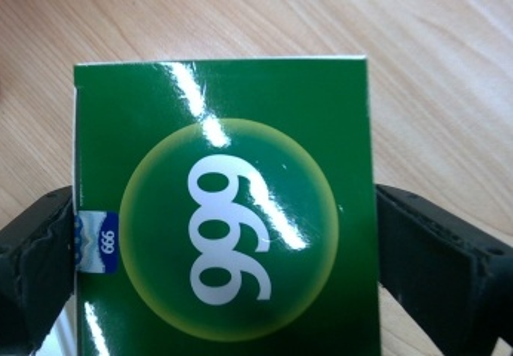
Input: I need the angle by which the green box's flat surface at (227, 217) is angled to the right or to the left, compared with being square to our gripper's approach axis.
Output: to the left by 2 degrees
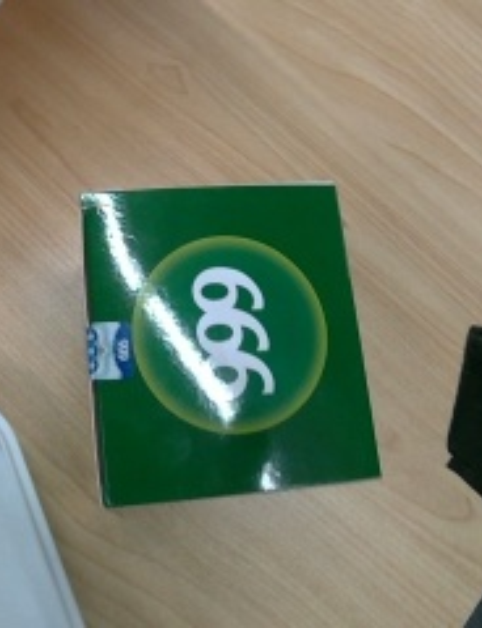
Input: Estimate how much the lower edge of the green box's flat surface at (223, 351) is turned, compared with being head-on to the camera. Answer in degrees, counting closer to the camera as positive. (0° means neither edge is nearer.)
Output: 7
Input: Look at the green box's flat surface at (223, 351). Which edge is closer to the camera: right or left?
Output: the left edge
